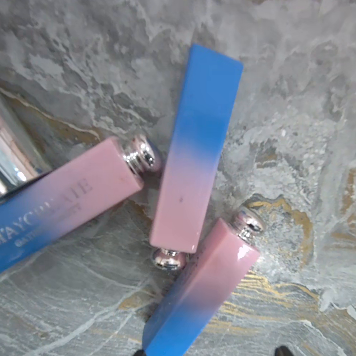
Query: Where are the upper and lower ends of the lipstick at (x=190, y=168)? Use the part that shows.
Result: (x=218, y=52) and (x=165, y=269)
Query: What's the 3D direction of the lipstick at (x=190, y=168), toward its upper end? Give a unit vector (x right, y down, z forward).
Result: x=0.25, y=-0.96, z=-0.14
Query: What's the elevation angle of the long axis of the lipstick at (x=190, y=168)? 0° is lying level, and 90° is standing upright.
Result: 1°
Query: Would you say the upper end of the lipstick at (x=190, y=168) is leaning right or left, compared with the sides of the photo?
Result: Right
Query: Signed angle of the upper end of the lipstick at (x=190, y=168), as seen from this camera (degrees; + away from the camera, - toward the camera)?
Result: -6
